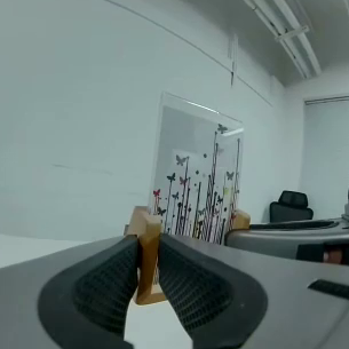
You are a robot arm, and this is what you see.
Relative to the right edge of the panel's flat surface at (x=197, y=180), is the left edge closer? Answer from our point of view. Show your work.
Normal (right, down, forward): [0.56, 0.06, -0.82]
Result: Yes.
